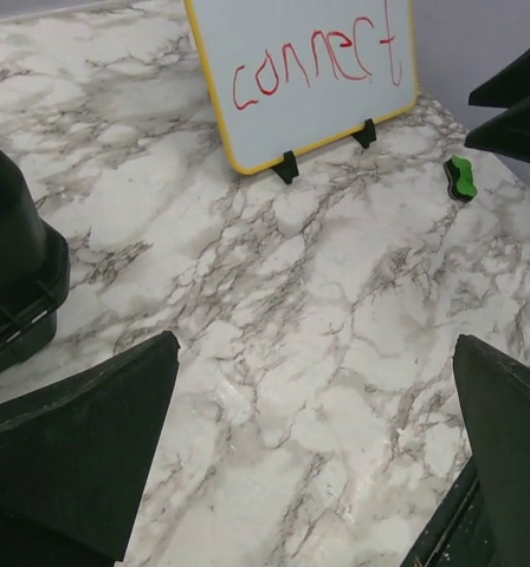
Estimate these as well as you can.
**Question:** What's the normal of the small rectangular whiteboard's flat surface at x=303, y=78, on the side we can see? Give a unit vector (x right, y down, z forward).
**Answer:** x=0.60, y=0.23, z=-0.77

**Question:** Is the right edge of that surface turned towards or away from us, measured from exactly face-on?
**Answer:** away from us

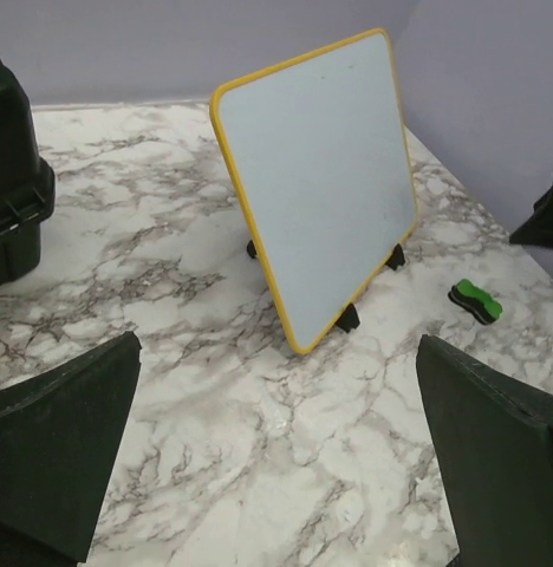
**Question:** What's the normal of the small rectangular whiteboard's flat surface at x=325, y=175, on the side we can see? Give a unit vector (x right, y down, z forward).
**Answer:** x=0.77, y=0.07, z=-0.63

